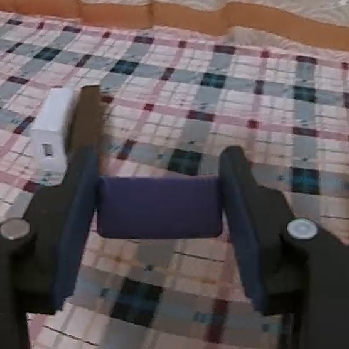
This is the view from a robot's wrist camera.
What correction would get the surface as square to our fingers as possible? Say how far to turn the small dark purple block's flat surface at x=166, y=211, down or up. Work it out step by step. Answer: Normal (right, down, forward): (0.18, 0.01, -0.98)
Fingers: (-0.05, -0.53, 0.84)
Result: turn it 31 deg down
